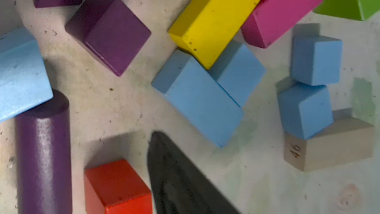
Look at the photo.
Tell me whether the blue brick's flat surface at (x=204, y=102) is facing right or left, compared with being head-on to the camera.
Right
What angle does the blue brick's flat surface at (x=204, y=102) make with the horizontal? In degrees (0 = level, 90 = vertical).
1°
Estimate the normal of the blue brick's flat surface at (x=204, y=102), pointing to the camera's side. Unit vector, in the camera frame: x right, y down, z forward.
x=0.63, y=0.39, z=-0.67
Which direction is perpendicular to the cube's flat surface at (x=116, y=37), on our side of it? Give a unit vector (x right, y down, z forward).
x=0.67, y=0.36, z=-0.65
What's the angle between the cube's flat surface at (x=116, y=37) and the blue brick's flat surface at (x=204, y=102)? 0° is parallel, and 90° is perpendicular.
3°
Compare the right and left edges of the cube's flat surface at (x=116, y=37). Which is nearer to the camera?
The left edge
